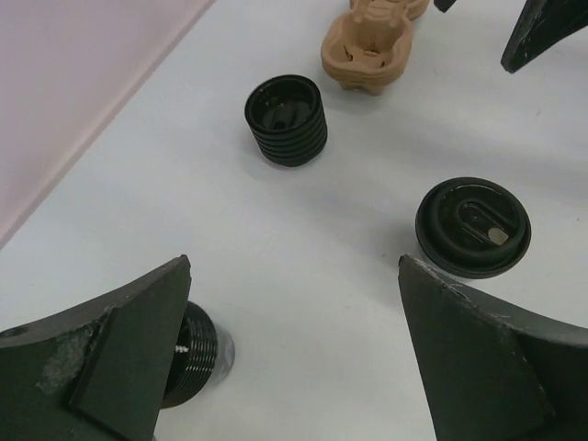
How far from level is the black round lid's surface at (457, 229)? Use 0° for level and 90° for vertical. 3°
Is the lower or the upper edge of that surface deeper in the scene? Upper
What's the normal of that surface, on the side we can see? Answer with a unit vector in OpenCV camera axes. x=-0.12, y=-0.41, z=-0.91
